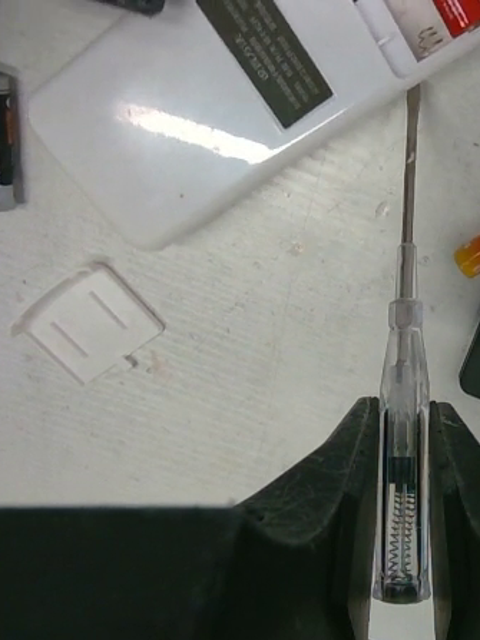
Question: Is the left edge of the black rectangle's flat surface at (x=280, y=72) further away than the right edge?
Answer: yes

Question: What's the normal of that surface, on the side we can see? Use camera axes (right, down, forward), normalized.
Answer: x=-0.37, y=0.46, z=-0.81

